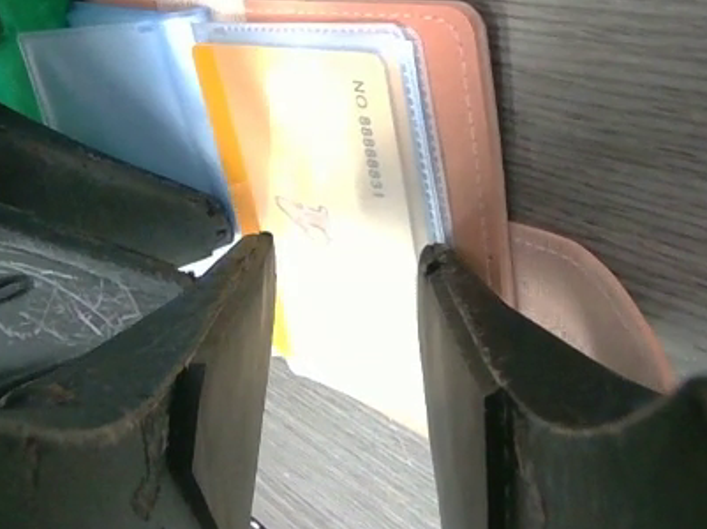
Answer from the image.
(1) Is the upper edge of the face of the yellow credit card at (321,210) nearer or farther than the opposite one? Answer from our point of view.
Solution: Nearer
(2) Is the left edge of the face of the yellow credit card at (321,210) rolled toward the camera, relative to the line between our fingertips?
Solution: No
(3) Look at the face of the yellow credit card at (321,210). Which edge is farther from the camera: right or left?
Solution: The left edge
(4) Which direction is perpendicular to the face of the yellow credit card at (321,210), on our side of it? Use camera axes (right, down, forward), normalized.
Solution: [-0.63, 0.49, -0.60]
